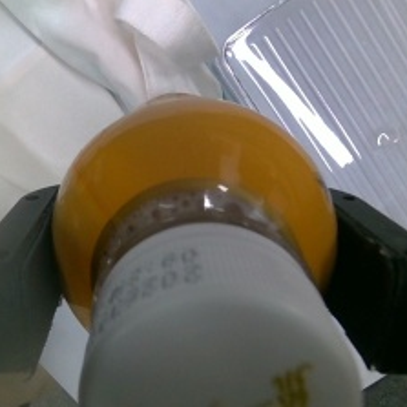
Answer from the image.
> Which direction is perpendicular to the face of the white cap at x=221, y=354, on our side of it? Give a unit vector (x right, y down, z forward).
x=0.10, y=0.13, z=-0.99
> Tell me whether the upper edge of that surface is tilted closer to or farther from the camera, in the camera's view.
closer
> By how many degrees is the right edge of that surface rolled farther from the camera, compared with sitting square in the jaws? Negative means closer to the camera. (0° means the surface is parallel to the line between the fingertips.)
-2
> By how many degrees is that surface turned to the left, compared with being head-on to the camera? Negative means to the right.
-8
